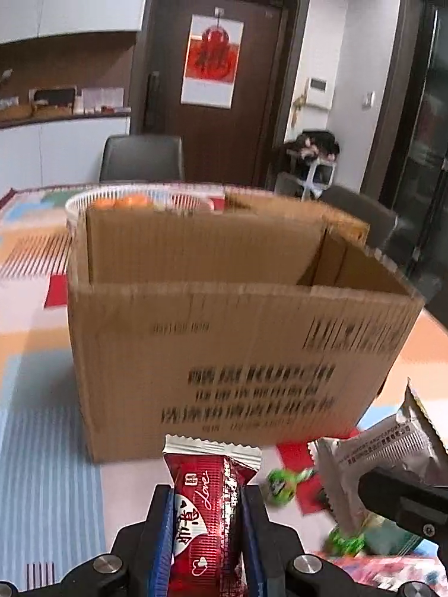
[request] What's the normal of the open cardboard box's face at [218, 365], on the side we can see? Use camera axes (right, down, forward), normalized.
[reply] [0.24, 0.52, -0.82]
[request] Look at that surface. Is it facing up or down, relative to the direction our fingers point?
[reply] down
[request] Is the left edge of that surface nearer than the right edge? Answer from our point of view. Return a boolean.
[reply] true
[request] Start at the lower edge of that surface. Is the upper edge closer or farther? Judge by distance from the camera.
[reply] closer
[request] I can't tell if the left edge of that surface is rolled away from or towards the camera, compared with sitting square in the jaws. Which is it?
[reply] towards
